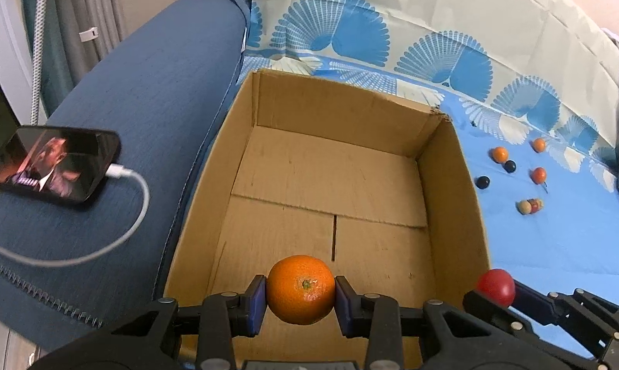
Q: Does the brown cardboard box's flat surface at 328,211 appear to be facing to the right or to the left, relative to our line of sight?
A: to the right
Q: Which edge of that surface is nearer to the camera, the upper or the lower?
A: the lower edge
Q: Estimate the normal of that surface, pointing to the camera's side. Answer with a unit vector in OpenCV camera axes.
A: x=0.16, y=-0.58, z=-0.80
